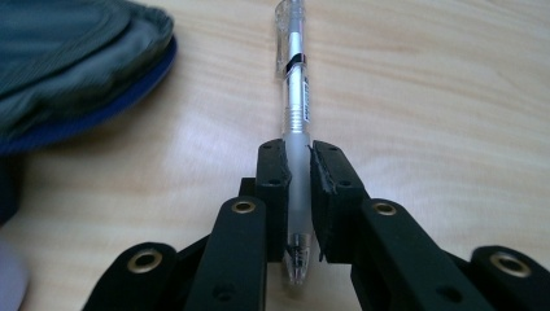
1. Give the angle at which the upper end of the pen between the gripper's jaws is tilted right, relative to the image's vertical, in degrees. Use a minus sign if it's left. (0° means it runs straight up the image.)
-3
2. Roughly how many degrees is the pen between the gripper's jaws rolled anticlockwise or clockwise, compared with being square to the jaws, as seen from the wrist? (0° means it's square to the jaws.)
anticlockwise by 2°
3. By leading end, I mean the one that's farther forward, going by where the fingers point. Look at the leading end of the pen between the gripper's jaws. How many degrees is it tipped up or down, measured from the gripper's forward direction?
up by 51°
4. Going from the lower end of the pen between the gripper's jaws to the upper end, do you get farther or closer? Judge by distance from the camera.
farther
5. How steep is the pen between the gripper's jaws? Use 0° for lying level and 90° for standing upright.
3°
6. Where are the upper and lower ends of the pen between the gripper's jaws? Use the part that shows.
289,0 and 304,284
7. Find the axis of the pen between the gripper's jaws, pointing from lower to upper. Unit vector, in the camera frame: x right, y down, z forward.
(-0.02, -0.93, 0.36)
